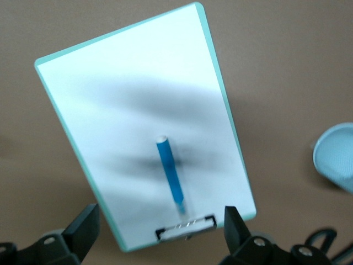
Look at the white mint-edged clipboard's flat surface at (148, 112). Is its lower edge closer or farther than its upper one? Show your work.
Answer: Normal (right, down, forward): [-0.01, 0.24, -0.97]
Result: Farther.
